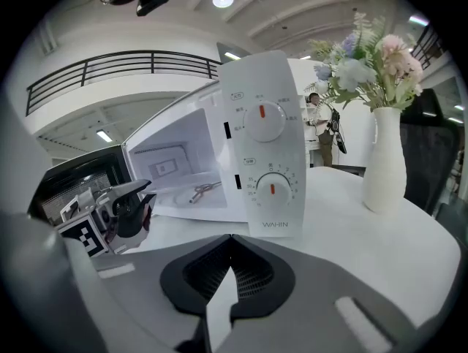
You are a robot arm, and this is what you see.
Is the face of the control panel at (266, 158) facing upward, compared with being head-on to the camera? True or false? false
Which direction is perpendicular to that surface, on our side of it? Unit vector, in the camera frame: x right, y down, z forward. [-0.28, 0.31, -0.91]
